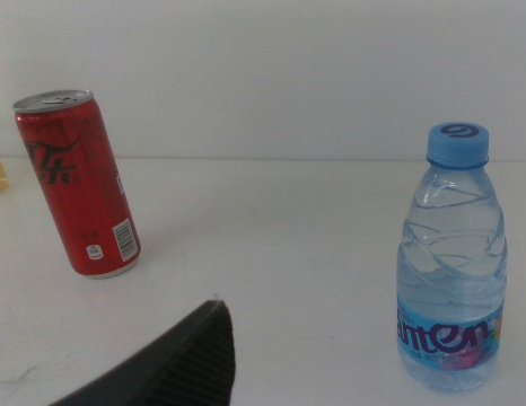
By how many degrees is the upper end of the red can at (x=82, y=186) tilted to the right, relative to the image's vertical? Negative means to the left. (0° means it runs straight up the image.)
-19

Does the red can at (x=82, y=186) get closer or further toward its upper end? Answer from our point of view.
Closer

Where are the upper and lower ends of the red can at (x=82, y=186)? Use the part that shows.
(x=50, y=92) and (x=112, y=275)

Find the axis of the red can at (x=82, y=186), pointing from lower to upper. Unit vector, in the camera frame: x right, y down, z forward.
(-0.15, -0.88, -0.44)

